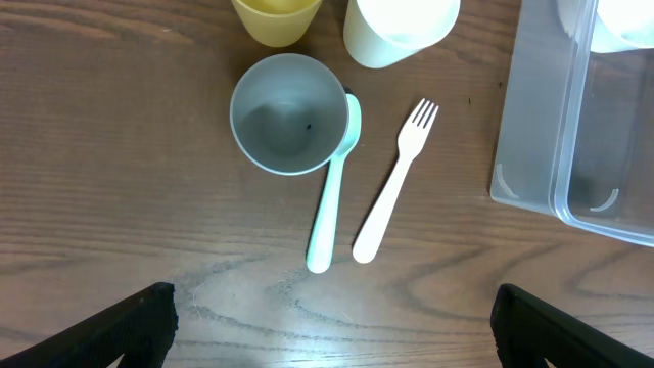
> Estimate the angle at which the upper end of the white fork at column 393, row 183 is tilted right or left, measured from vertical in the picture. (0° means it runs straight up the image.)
right by 24 degrees
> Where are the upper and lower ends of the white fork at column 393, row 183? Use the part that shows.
column 429, row 101 and column 358, row 262
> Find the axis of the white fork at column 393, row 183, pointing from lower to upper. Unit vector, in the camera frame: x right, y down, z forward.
(0.41, -0.91, 0.04)
